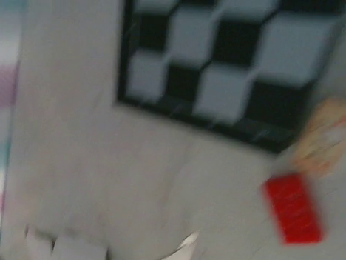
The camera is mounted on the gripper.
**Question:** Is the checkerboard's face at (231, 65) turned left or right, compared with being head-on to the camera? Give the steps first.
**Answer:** Normal (right, down, forward): [-0.50, 0.22, -0.83]
Result: Left.

